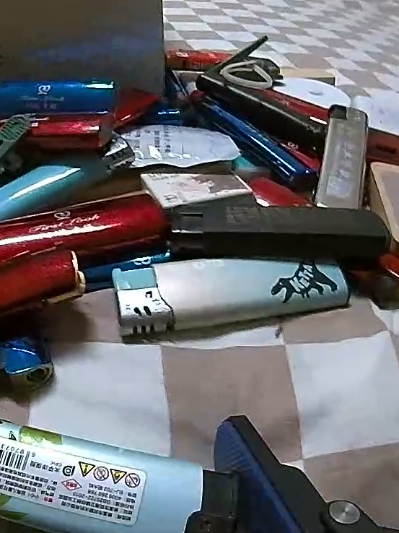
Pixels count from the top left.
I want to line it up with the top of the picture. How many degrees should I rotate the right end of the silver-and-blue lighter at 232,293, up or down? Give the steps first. Ends: right 349,285; left 113,301
Result: Turn it 4 degrees down
